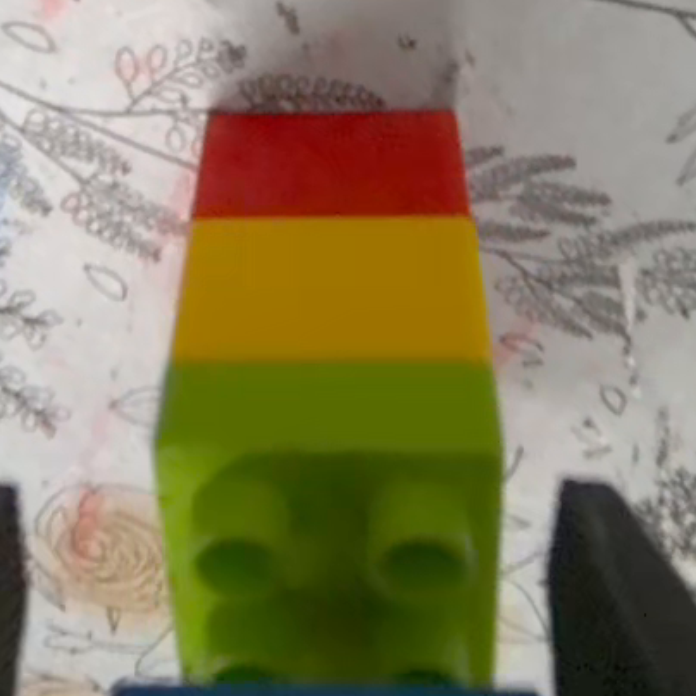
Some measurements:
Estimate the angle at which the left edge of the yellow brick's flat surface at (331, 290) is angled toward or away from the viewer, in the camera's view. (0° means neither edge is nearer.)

0°

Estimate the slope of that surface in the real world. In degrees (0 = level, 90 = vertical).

89°

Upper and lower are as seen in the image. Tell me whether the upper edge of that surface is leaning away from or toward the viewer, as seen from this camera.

Away

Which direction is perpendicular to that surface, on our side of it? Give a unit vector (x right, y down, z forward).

[0.00, -0.69, -0.72]

